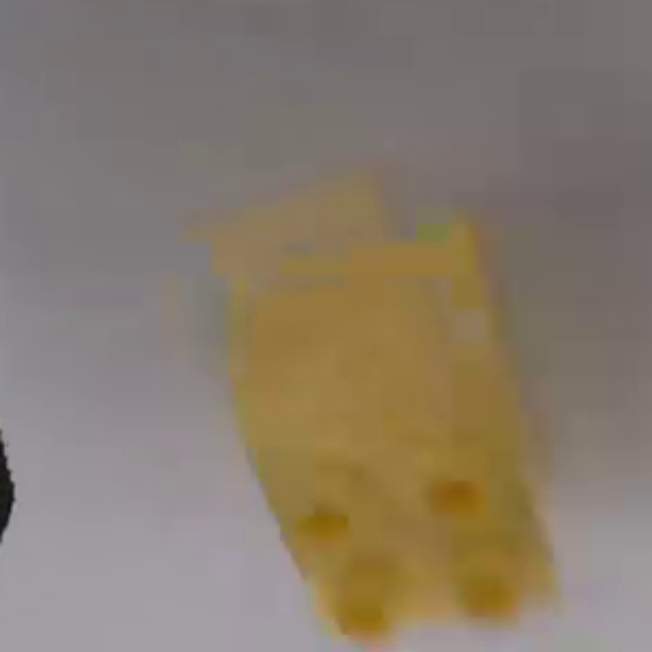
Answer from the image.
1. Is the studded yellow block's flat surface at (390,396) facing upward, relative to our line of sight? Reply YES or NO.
NO
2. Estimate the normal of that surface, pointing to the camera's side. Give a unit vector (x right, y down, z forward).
(-0.13, 0.55, -0.82)
